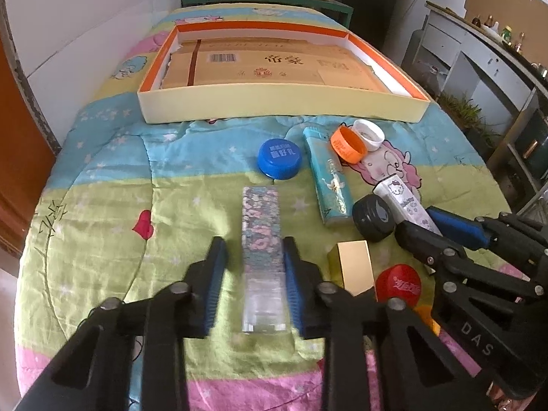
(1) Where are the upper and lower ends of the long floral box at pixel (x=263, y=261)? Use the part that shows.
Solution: (x=259, y=186) and (x=266, y=335)
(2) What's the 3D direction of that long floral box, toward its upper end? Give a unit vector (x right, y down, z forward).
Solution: x=-0.07, y=-0.86, z=0.51
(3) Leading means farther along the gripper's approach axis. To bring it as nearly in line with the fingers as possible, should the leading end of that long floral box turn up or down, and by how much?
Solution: Turn it 38 deg down
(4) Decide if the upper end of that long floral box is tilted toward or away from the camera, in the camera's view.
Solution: Away
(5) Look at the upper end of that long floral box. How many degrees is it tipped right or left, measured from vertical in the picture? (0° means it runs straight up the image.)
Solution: 2 deg left
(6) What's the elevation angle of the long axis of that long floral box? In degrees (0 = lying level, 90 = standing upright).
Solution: 0 deg
